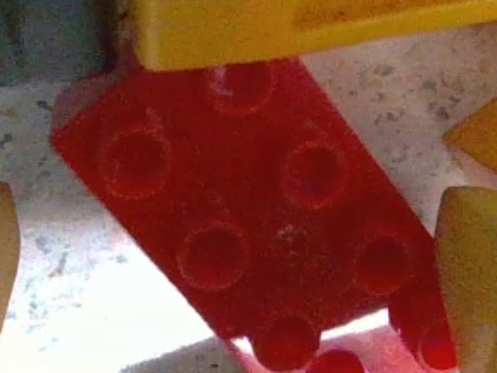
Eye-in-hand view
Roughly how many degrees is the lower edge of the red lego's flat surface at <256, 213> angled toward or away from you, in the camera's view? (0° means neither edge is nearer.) Away by 28°
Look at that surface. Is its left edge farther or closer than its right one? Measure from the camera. Closer
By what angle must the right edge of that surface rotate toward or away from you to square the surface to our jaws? Turn it toward me by 12°
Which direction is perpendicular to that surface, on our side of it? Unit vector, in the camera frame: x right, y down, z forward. (0.24, 0.43, -0.87)
